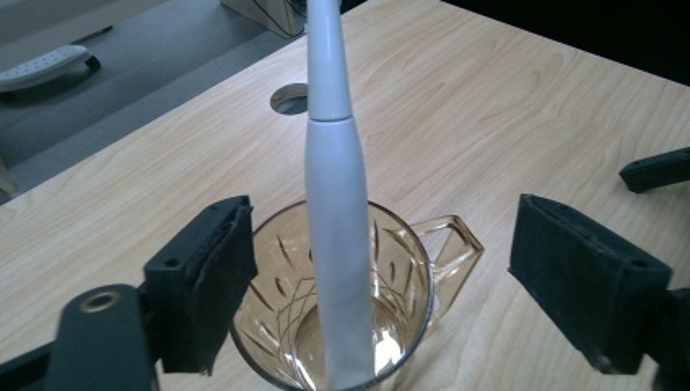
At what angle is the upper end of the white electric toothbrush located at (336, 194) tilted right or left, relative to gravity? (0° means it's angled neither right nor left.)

right by 6°

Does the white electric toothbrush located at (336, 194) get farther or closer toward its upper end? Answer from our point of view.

closer

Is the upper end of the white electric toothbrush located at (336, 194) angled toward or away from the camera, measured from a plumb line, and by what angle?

away from the camera by 31°

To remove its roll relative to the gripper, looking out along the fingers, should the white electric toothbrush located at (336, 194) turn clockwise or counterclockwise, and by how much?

turn it clockwise by 4°

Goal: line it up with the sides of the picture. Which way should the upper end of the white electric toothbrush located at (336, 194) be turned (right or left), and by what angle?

turn it right by 5°

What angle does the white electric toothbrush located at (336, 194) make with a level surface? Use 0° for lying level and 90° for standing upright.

59°

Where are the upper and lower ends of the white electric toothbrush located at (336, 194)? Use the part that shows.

(320, 0) and (353, 387)

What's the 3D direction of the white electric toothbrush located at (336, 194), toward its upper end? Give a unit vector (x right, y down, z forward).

(-0.07, -0.92, -0.38)

